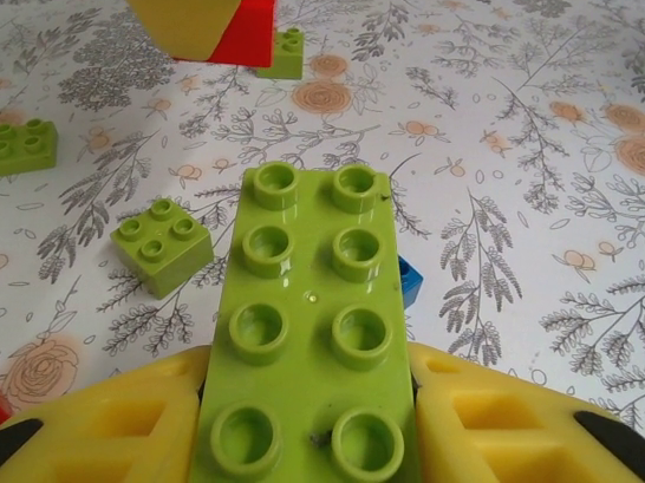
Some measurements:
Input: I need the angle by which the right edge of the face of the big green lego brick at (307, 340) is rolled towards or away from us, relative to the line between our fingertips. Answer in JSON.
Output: {"direction": "none", "degrees": 0}
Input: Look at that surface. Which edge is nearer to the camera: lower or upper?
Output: Lower
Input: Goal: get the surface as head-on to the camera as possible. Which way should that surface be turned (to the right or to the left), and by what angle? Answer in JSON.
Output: {"turn": "none", "degrees": 0}
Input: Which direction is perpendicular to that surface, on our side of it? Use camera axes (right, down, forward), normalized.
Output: (0.03, -0.61, -0.79)
